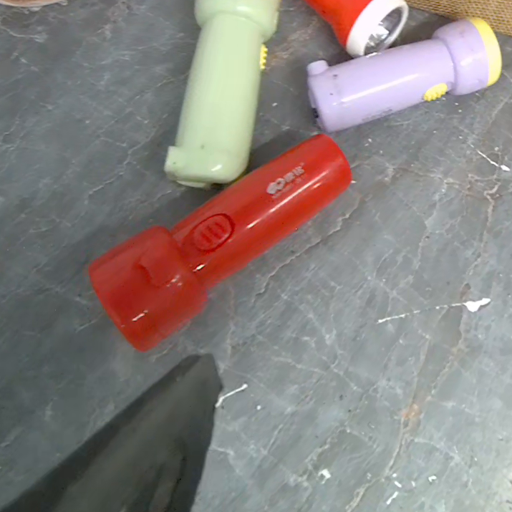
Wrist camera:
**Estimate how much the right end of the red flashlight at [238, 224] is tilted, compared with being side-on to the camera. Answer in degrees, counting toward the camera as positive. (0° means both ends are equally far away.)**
-6

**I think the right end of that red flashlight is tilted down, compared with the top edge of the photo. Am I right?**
No.

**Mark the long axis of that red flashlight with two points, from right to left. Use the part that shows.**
[342, 153] and [108, 314]

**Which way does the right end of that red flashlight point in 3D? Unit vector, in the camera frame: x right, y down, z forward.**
[0.82, -0.56, 0.10]

